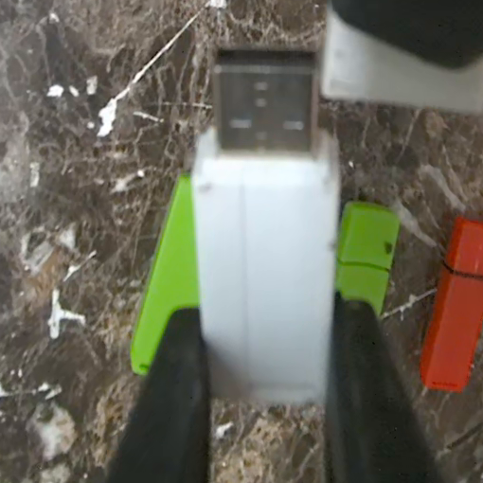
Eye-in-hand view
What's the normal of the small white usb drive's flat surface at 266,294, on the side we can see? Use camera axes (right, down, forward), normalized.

x=-0.03, y=0.70, z=-0.71

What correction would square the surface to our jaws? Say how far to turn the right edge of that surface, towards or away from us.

Turn it towards us by 1°

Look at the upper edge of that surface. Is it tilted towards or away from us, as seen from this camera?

Towards us

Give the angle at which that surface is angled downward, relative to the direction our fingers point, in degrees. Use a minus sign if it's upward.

-3

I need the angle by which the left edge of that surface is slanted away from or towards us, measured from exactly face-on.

0°

